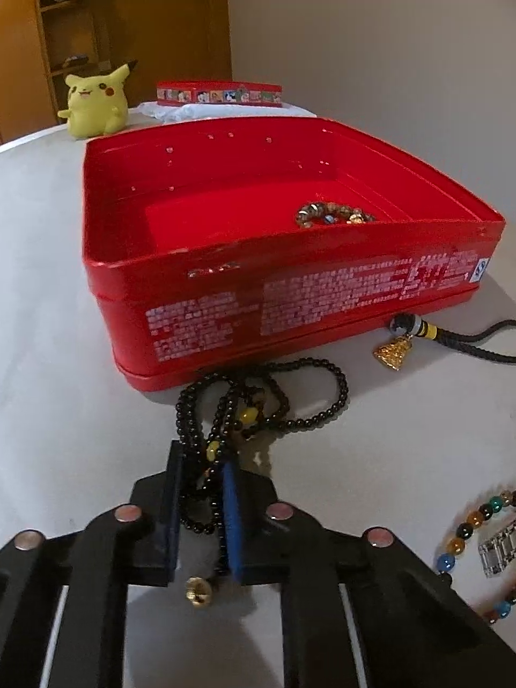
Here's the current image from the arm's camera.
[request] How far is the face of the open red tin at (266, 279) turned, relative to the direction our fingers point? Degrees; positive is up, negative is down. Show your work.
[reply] Normal (right, down, forward): x=0.39, y=0.70, z=-0.60
Fingers: x=-0.18, y=-0.20, z=0.96
Result: -34
